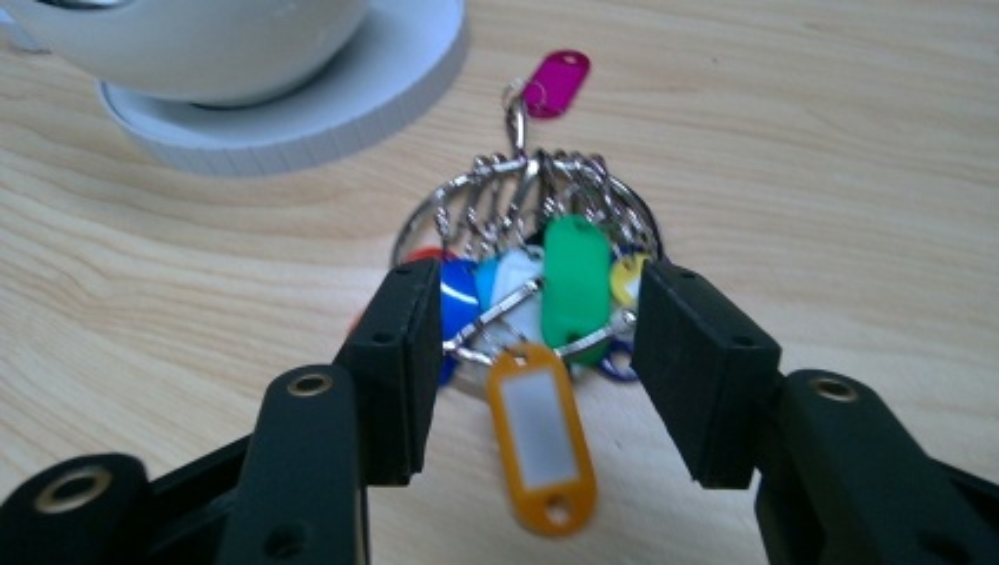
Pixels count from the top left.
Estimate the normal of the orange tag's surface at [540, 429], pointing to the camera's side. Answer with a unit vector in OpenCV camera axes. [0.00, -0.25, -0.97]
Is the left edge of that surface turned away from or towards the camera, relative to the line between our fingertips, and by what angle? 0°
